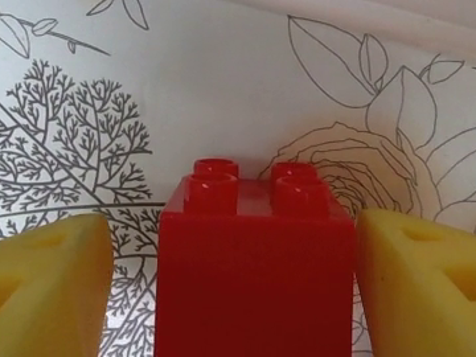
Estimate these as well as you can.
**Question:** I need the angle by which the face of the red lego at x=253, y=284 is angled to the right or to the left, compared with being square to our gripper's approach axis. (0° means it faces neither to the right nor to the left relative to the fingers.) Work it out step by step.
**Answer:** Normal (right, down, forward): (0.01, 0.21, -0.98)
Fingers: (-0.02, -0.64, 0.76)
Result: 1° to the left

